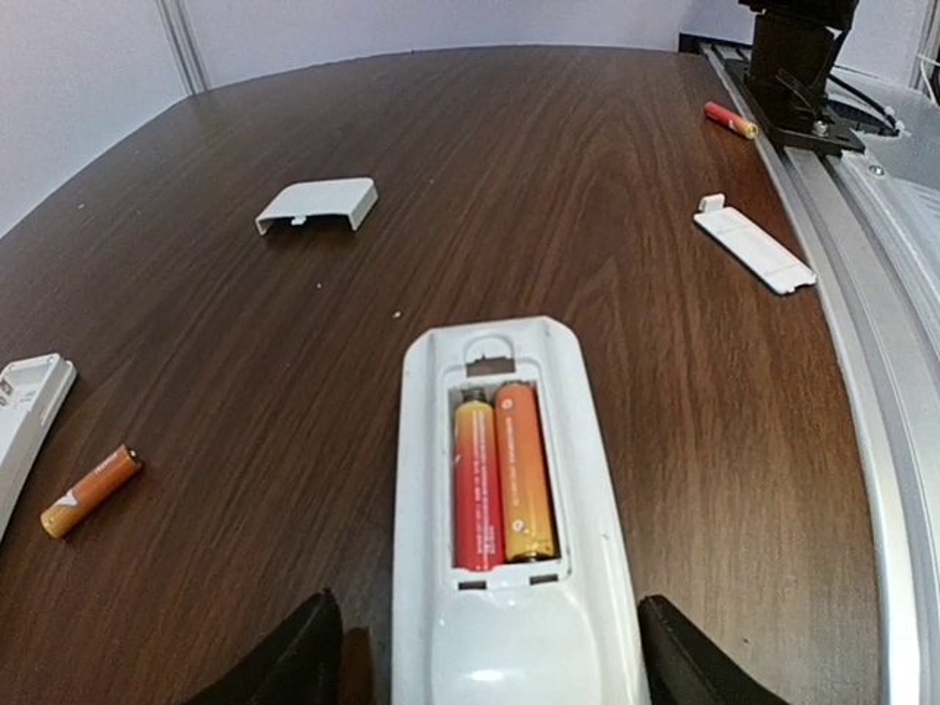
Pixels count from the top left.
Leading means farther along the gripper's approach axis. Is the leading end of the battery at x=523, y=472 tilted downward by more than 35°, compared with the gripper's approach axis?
No

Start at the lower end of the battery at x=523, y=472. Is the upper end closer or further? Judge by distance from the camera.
Further

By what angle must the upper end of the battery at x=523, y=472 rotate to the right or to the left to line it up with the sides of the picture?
Turn it to the right by 5°

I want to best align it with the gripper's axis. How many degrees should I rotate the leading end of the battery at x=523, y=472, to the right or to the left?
Turn it to the right by 2°

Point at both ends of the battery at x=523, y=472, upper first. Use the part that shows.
x=516, y=383 and x=530, y=561

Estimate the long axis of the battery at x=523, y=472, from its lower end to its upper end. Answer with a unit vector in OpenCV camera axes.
x=-0.01, y=-0.73, z=0.68

